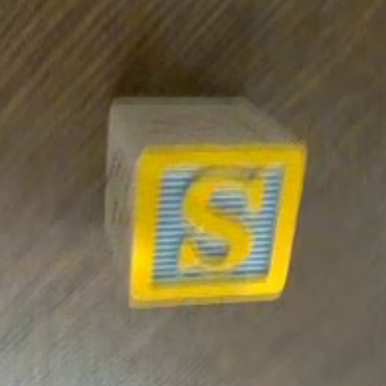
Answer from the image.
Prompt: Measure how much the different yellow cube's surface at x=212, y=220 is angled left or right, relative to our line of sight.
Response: right by 18 deg

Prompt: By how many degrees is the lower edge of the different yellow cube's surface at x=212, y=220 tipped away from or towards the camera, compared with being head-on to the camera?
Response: away from the camera by 28 deg

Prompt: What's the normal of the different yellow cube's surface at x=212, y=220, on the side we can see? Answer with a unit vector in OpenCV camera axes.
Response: x=0.25, y=0.41, z=-0.88

